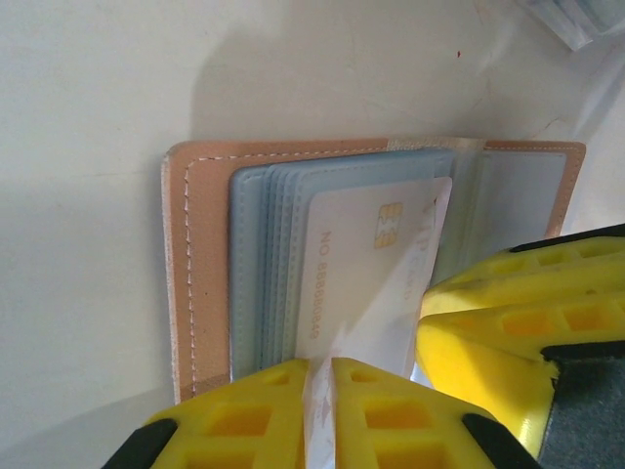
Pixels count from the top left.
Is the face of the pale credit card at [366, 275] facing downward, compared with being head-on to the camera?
yep
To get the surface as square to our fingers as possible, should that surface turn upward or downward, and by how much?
0 degrees
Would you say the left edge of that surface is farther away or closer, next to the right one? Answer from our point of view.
closer
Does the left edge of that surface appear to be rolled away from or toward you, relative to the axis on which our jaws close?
toward
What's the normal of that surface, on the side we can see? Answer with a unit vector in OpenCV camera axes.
x=0.64, y=0.32, z=-0.70
